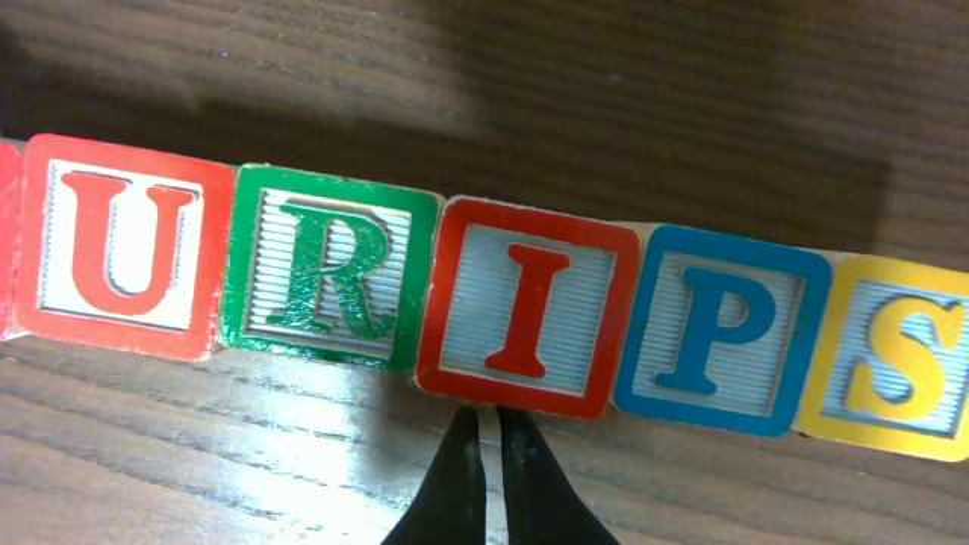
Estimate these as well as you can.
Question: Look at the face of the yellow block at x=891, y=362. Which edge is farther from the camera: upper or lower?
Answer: the lower edge

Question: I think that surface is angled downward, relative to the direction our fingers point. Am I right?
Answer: no

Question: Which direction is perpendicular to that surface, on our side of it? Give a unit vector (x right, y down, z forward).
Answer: [0.02, 0.11, -0.99]

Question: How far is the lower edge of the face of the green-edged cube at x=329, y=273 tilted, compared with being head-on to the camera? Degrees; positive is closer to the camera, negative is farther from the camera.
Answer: -7

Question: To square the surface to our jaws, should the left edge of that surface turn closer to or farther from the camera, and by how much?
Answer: turn it 2° farther from the camera

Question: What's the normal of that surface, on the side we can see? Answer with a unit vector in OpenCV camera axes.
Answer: [0.03, 0.11, -0.99]

